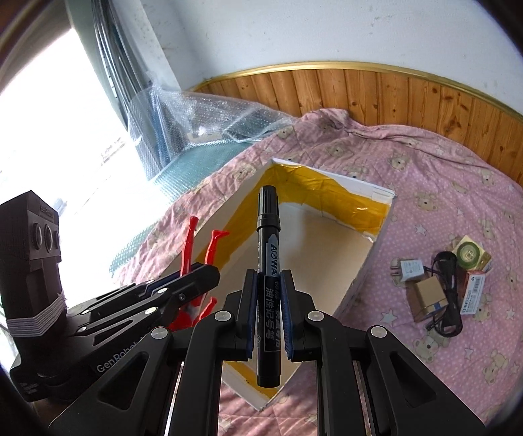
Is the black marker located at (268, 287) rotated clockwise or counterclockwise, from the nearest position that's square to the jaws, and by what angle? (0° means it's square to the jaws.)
0°
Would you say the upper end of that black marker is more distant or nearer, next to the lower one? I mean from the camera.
more distant
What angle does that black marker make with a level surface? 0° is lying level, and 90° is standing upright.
11°
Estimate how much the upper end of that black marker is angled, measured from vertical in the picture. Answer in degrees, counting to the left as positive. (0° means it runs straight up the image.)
0
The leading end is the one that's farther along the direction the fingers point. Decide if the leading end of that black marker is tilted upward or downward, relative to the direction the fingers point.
up
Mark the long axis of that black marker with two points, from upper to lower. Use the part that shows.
(268, 185) and (269, 387)
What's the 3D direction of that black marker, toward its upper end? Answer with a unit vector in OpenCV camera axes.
x=0.01, y=-0.86, z=0.51
